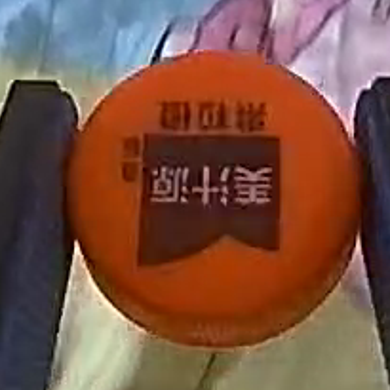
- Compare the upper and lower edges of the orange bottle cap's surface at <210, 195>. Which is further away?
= upper
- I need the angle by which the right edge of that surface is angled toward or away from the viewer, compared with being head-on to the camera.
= 4° toward
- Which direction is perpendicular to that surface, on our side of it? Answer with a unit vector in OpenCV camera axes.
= [-0.07, -0.33, -0.94]
